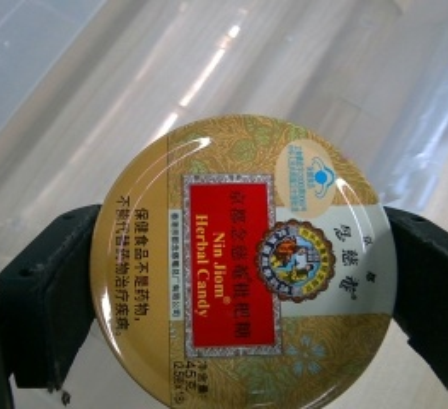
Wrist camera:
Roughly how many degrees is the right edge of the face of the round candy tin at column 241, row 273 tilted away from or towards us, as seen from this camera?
away by 6 degrees
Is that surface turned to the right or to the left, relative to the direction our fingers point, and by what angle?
right by 1 degree
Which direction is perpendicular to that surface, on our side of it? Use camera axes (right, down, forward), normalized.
x=0.06, y=-0.14, z=-0.99
